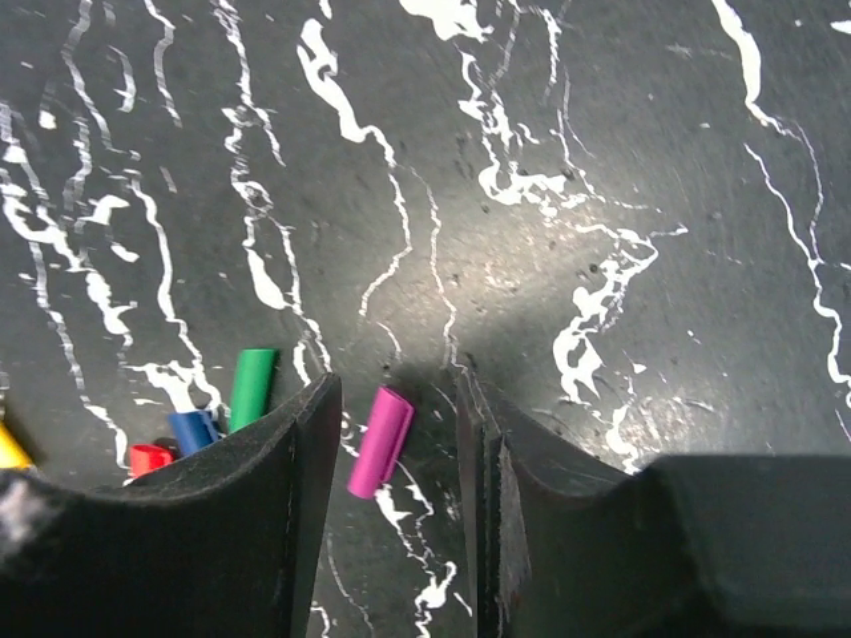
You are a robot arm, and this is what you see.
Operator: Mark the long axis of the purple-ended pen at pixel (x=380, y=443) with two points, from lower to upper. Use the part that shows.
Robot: (x=361, y=497) and (x=399, y=392)
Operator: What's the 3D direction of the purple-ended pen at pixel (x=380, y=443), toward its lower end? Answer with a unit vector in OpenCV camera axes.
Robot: x=-0.34, y=0.94, z=0.04
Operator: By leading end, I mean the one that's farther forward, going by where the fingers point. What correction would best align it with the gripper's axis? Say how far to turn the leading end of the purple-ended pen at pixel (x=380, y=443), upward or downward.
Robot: turn it down by 43 deg
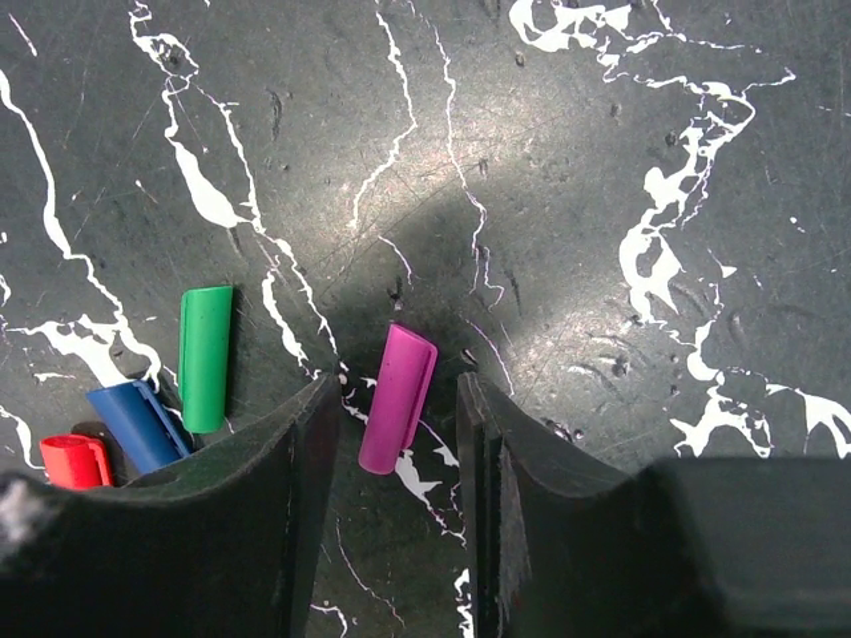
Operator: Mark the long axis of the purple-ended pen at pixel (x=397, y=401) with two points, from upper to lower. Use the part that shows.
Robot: (x=418, y=331) and (x=376, y=473)
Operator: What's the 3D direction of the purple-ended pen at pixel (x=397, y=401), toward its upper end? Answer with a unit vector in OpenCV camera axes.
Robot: x=0.28, y=-0.95, z=-0.16
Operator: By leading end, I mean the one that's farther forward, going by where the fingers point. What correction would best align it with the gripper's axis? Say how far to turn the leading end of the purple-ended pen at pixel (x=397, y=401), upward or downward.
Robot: turn it down by 50 deg
